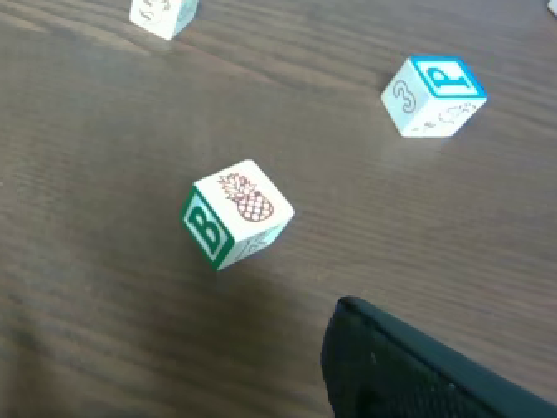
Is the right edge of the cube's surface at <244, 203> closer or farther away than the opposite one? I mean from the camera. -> farther away
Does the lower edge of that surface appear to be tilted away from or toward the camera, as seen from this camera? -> toward the camera
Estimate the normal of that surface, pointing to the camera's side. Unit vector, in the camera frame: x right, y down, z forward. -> x=0.34, y=-0.49, z=-0.80
